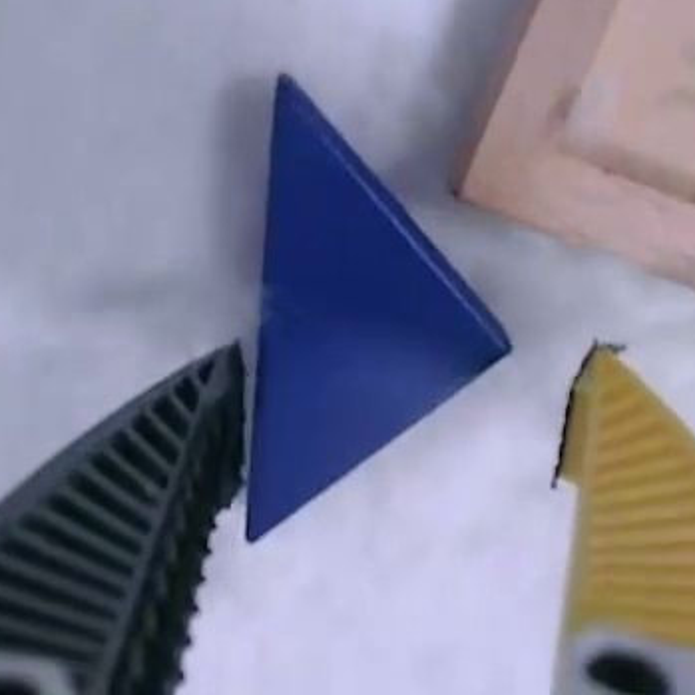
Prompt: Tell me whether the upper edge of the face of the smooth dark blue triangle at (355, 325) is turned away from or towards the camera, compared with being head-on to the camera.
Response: Towards the camera

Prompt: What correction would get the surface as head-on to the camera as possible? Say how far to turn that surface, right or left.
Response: Turn it 3 degrees left

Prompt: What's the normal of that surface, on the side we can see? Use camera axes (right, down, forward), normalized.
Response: x=0.04, y=0.39, z=-0.92

